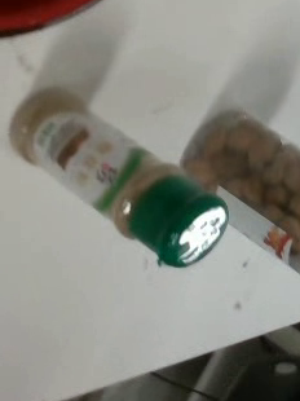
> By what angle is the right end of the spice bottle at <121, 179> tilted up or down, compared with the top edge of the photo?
Down by 37°.
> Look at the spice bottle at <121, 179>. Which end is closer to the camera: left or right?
Right.
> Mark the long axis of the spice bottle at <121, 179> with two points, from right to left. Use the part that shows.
<212, 247> and <22, 104>
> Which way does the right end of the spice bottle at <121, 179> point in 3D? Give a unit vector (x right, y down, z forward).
[0.65, 0.53, -0.55]
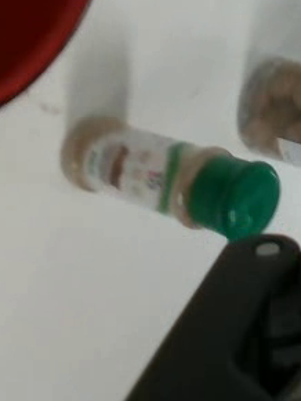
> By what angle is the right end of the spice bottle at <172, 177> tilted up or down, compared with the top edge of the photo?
Down by 18°.
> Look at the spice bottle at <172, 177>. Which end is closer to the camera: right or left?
Right.
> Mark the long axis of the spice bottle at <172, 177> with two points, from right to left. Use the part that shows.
<274, 211> and <64, 141>
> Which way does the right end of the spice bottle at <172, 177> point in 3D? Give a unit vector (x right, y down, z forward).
[0.71, 0.28, -0.65]
